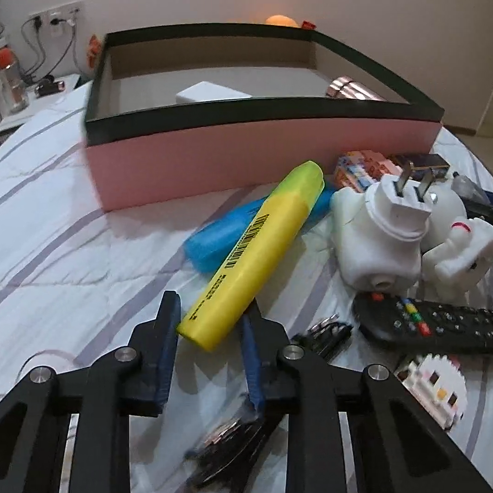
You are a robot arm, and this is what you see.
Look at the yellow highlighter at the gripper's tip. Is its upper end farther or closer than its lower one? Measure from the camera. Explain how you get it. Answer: Ends: upper (x=314, y=162); lower (x=195, y=345)
Axis, lower to upper (right, down, forward): x=0.50, y=-0.74, z=0.45
Result: farther
